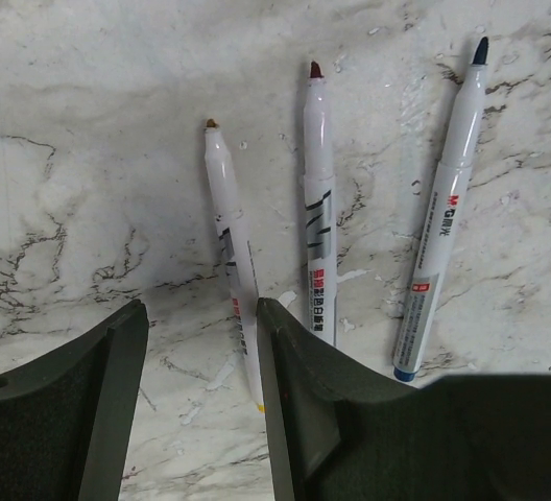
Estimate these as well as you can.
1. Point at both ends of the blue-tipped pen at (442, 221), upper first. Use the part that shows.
(487, 37) and (402, 381)
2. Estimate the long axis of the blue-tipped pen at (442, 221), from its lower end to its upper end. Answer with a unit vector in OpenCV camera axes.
(0.01, -0.86, -0.51)
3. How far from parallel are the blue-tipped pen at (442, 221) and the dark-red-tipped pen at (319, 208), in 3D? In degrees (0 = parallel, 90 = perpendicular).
5 degrees
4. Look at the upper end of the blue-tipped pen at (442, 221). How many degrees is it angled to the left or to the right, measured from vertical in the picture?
14 degrees to the right
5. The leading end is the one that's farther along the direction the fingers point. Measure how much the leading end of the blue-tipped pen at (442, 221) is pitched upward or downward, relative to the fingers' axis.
71 degrees upward
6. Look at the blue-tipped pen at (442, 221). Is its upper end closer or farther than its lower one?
closer
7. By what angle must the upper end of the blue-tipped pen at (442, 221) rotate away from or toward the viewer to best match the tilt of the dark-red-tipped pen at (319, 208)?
turn it 2 degrees toward the viewer
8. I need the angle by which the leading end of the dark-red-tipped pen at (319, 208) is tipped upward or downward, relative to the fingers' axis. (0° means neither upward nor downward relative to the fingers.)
70 degrees upward
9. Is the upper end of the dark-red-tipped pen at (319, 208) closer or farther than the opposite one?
closer
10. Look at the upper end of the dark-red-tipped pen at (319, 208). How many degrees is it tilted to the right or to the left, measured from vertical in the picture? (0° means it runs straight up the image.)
1 degree to the left
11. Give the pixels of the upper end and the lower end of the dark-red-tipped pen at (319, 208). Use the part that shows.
(315, 61) and (321, 345)
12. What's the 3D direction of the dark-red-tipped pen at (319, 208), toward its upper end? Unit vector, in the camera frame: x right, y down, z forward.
(-0.07, -0.86, -0.50)
